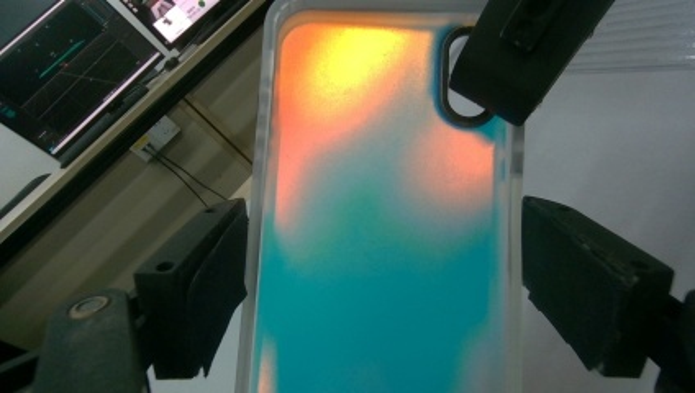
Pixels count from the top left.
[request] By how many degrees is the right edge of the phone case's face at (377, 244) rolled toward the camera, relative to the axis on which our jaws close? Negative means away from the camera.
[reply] 3
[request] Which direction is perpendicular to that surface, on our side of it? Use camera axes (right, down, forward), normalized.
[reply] (-0.05, -0.23, -0.97)
